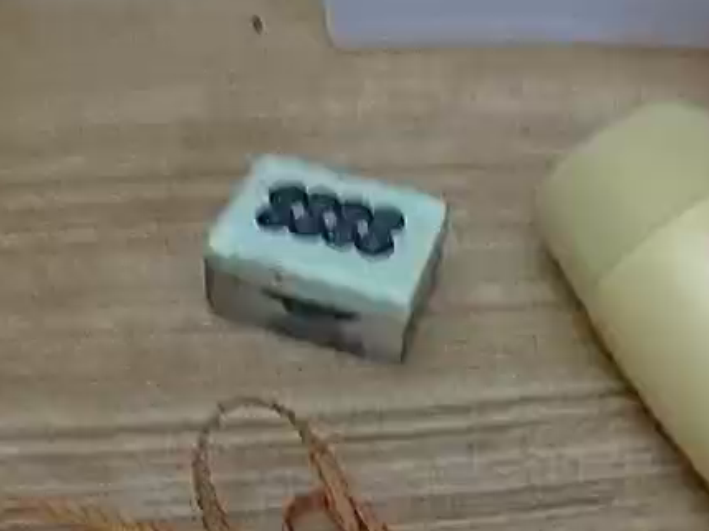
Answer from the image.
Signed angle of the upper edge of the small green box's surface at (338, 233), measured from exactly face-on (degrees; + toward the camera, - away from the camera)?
-46

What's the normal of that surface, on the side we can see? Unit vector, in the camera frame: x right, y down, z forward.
[0.05, -0.70, -0.72]

